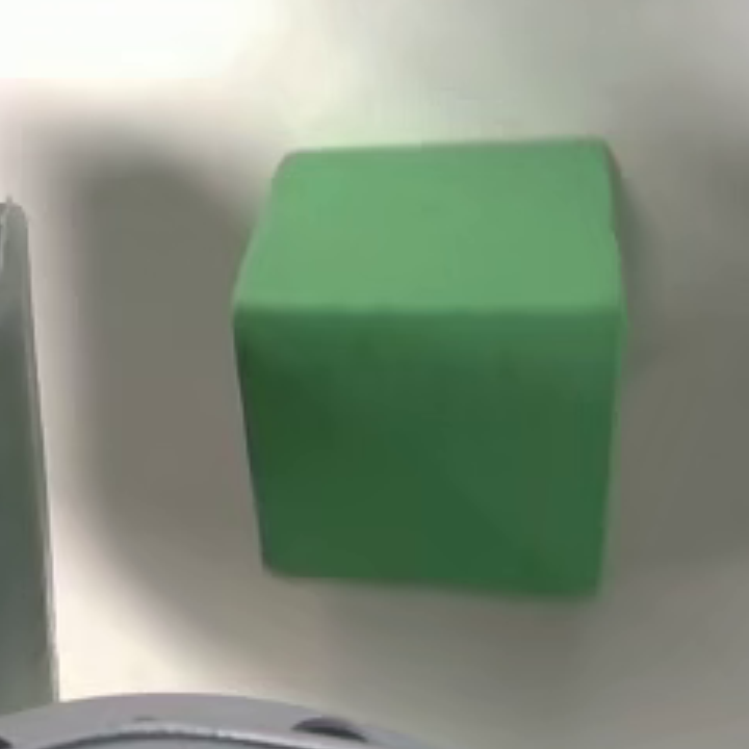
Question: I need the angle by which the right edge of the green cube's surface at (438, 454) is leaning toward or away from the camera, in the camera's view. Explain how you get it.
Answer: Normal (right, down, forward): x=-0.04, y=0.52, z=-0.86
Result: 1° toward the camera

